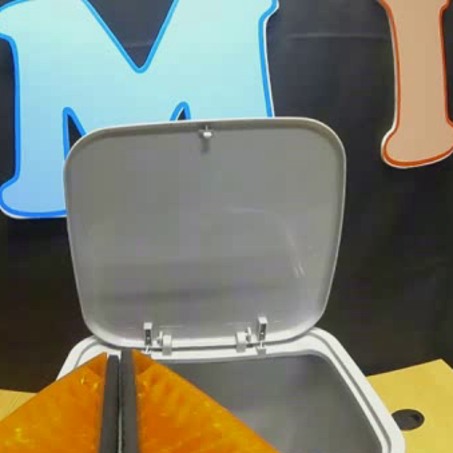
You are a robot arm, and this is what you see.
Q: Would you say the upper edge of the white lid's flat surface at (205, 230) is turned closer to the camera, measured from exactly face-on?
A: Yes
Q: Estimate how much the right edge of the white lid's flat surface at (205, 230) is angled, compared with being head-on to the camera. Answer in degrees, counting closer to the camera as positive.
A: -5
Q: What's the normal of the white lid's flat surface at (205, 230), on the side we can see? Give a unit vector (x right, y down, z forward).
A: [0.12, 0.44, -0.89]
